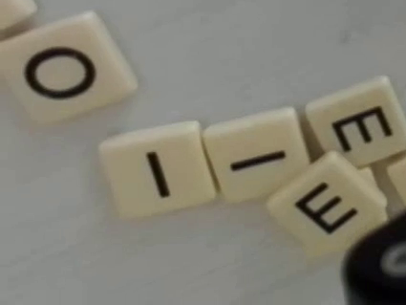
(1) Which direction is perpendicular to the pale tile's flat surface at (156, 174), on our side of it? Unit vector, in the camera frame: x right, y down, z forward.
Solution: [-0.18, 0.49, -0.85]
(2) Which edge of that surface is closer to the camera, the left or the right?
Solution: Right
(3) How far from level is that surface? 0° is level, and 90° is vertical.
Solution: 0°
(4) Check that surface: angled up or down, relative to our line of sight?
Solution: Down
